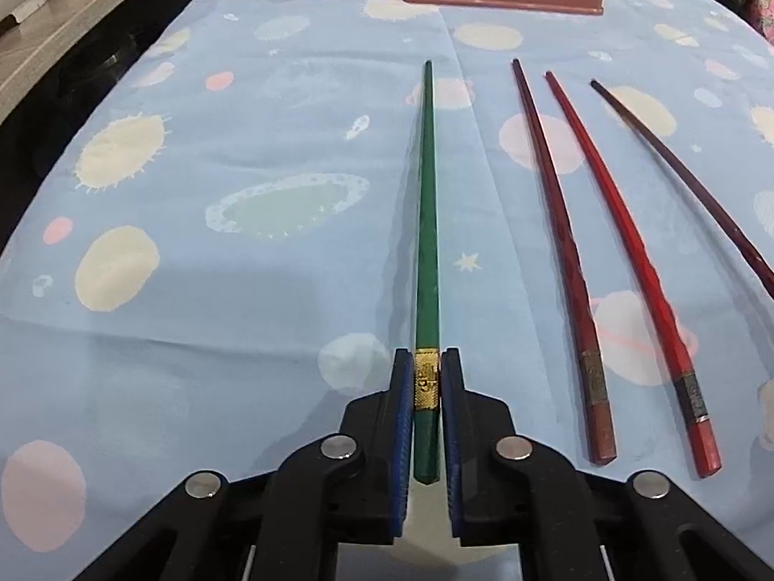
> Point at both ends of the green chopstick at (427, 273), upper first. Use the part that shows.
(427, 60) and (426, 485)
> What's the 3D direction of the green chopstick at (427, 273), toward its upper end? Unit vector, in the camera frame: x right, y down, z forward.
x=0.06, y=-0.79, z=0.61
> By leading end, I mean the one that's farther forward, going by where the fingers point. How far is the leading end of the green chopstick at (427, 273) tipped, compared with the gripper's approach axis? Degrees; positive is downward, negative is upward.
-31
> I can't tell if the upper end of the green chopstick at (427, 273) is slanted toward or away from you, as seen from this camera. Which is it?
Away
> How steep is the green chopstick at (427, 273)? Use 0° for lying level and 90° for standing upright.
6 degrees
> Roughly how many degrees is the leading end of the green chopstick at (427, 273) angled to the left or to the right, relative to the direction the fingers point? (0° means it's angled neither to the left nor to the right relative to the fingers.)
0 degrees
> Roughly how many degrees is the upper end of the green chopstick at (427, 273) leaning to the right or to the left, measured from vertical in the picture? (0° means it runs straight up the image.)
0 degrees
